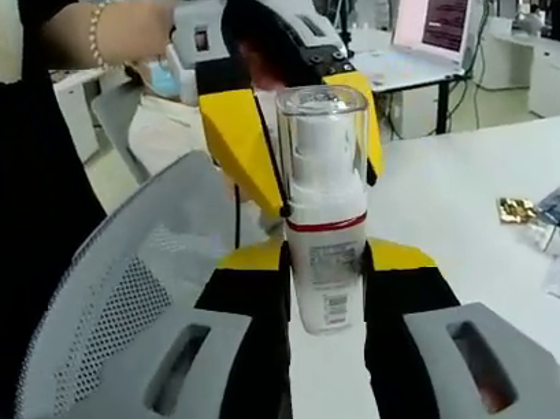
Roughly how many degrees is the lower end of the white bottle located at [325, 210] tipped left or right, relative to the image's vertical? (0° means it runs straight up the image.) Right by 2 degrees.
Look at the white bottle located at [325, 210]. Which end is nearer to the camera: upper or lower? The upper end.
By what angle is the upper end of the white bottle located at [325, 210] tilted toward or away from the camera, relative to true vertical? Away from the camera by 11 degrees.
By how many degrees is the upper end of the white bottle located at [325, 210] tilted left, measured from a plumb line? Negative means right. -3
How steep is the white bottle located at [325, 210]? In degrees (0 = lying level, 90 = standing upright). 78 degrees.
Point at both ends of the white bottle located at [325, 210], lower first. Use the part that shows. [330, 333] and [321, 86]
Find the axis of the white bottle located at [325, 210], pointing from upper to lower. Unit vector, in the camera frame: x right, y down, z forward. (0.08, 0.89, 0.45)
